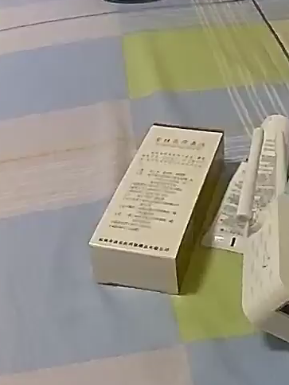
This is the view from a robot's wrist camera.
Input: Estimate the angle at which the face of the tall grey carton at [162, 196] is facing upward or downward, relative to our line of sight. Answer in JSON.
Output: {"direction": "up", "degrees": 50}
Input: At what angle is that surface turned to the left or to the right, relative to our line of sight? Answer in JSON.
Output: {"direction": "left", "degrees": 7}
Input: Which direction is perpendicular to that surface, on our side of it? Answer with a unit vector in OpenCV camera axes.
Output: [-0.10, -0.76, -0.64]
